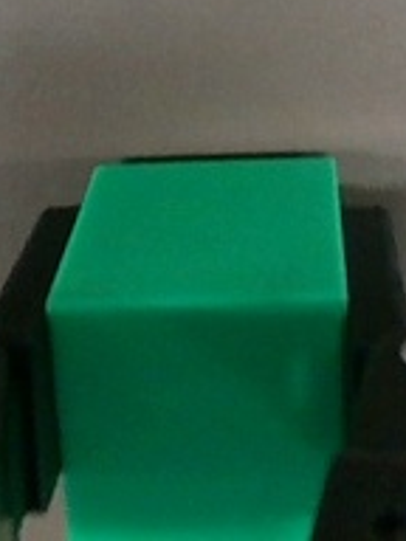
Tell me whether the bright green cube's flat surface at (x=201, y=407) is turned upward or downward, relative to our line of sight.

Down

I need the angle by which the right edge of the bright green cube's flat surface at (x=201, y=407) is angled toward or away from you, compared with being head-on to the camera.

Toward by 5 degrees

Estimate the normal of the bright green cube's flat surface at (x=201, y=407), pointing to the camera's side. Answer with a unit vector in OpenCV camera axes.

x=-0.07, y=0.53, z=-0.85

